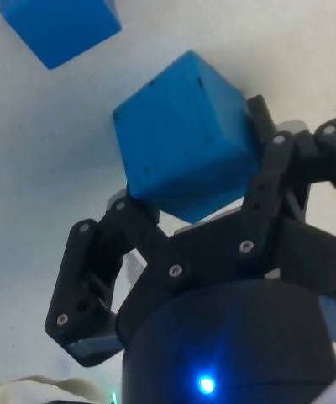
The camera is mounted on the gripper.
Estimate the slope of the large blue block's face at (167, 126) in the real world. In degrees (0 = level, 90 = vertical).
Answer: 88 degrees
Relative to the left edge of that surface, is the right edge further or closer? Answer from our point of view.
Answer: closer
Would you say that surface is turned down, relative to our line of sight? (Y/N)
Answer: N
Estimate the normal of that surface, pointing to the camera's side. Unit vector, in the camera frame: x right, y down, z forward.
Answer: x=-0.68, y=-0.27, z=-0.68
